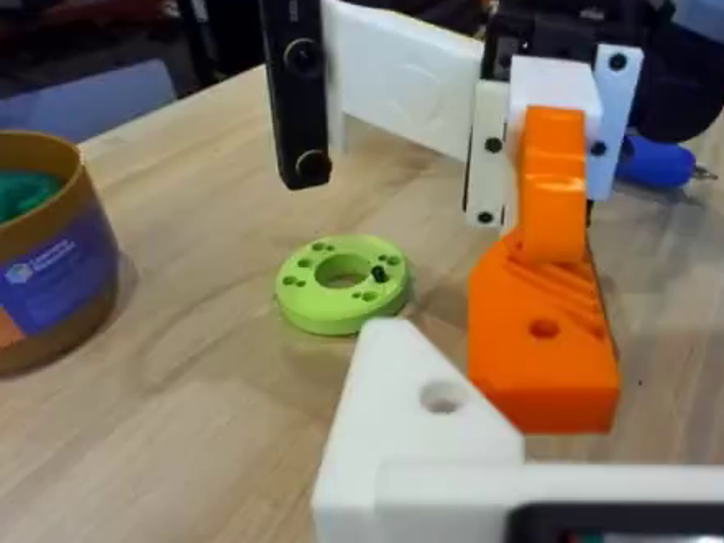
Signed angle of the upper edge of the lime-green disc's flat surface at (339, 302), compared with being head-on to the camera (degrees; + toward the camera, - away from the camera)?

-48

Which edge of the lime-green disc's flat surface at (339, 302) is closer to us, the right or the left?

right

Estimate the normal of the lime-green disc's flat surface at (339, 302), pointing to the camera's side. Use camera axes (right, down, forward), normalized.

x=-0.13, y=-0.76, z=-0.63

